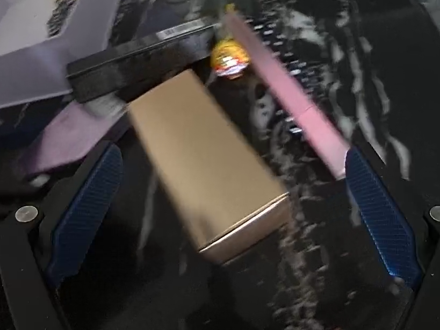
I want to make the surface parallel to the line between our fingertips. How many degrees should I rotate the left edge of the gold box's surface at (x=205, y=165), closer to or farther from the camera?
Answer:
turn it closer to the camera by 13 degrees
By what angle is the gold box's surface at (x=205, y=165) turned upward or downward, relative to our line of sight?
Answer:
upward by 28 degrees
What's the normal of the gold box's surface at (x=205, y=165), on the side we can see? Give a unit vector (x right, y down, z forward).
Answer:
x=-0.26, y=-0.45, z=-0.86
